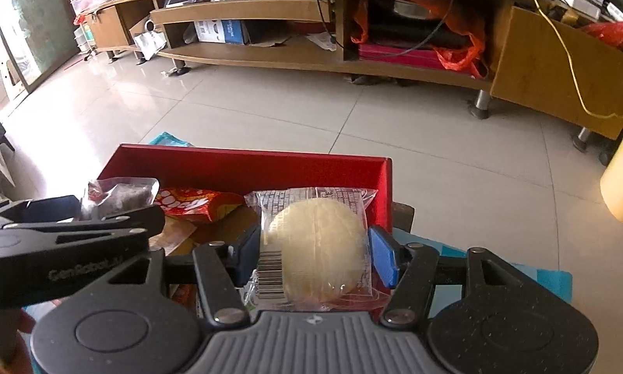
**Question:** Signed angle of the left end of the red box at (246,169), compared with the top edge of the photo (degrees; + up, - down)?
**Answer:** 2

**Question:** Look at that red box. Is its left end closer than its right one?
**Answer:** Nope.

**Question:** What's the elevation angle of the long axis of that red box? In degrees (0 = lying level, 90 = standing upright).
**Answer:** 0 deg.

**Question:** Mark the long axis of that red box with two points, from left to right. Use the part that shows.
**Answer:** (99,162) and (395,175)

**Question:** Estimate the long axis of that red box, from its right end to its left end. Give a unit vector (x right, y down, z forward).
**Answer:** (-0.98, -0.05, 0.17)

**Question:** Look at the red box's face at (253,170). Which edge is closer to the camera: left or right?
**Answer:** Right.

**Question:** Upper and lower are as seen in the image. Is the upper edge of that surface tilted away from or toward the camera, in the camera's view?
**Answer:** Toward.

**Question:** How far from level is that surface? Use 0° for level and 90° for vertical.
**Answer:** 81 deg.

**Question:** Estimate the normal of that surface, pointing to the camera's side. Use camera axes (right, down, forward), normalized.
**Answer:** (-0.15, 0.70, -0.69)

